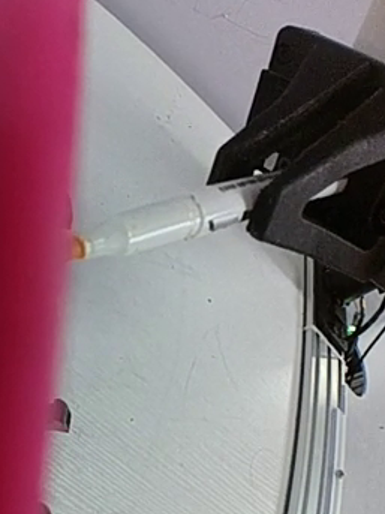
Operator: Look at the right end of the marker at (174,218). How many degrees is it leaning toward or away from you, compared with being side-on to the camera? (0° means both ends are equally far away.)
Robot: away by 42°
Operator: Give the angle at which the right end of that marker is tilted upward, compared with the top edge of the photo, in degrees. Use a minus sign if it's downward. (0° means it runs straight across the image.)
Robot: 19
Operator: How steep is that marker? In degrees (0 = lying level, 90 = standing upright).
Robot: 18°
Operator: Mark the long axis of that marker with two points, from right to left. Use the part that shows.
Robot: (277,183) and (71,253)
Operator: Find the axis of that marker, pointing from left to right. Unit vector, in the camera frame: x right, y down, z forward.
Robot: (0.71, -0.28, 0.64)
